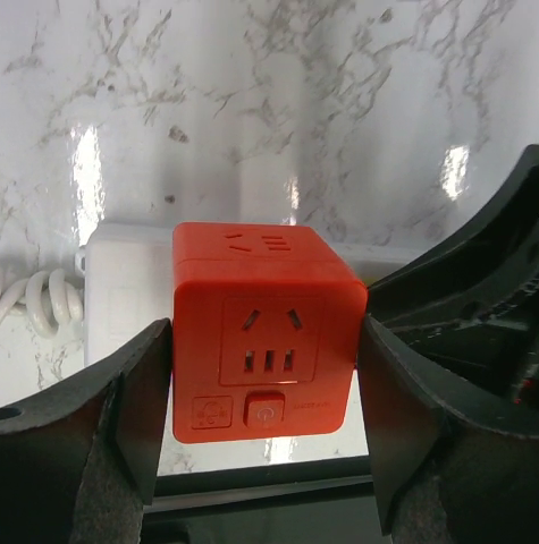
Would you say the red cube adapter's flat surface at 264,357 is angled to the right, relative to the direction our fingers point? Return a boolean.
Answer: True
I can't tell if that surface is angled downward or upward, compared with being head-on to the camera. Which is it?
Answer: Downward
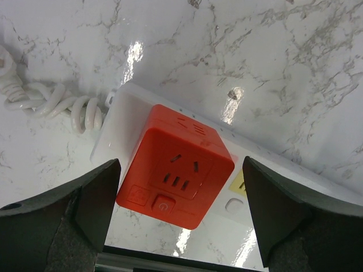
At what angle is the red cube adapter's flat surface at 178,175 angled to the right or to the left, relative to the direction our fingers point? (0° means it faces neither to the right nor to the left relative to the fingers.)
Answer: To the right by 4°
